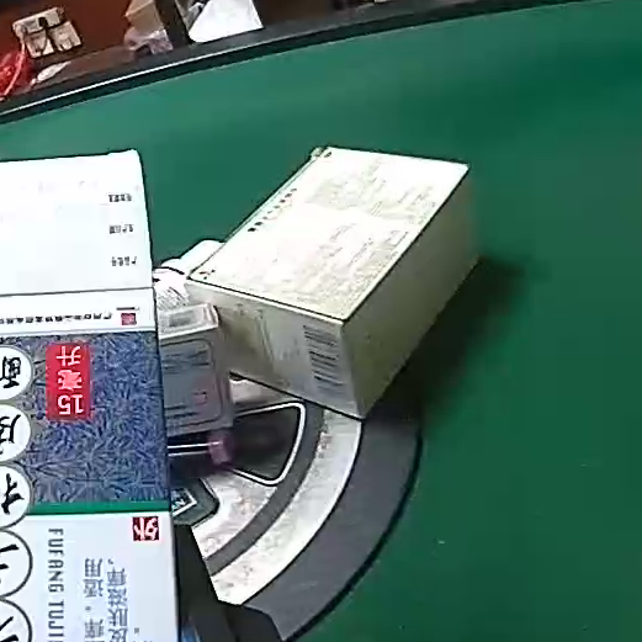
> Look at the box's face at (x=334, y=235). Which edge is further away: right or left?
Left.
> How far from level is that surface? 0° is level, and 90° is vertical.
1 degree.
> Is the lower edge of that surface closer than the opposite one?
Yes.
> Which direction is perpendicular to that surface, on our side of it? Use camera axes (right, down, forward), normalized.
[-0.20, -0.76, -0.62]
